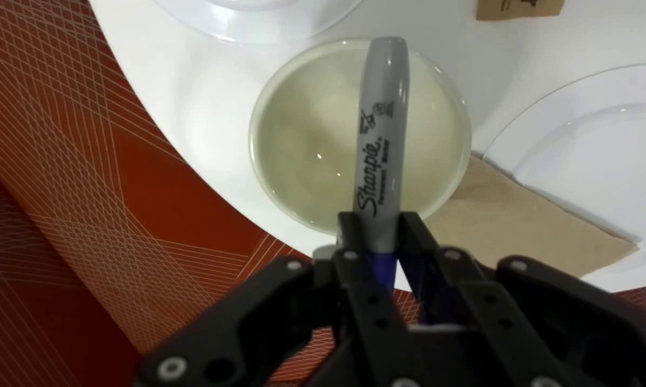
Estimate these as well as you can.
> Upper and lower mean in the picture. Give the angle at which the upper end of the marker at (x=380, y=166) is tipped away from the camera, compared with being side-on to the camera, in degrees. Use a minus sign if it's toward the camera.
-6
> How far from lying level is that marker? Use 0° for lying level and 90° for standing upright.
24 degrees.
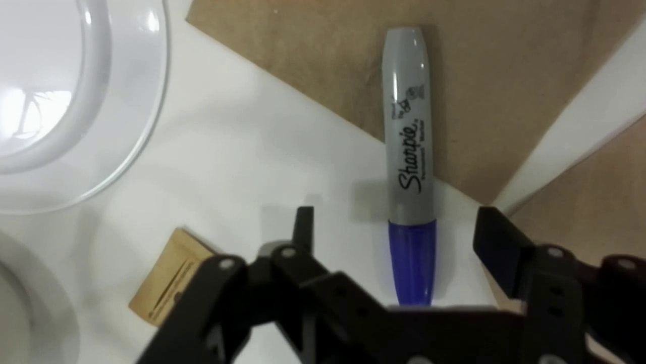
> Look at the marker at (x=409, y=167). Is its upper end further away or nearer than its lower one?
Nearer.
